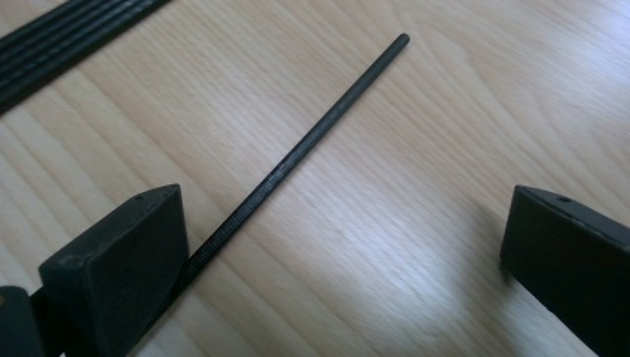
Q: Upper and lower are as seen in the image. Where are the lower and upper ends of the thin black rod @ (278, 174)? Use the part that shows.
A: (141, 324) and (406, 35)
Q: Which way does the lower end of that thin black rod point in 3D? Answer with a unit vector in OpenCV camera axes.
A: [-0.63, 0.72, -0.28]
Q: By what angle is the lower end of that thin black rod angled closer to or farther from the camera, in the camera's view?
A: 17 degrees closer
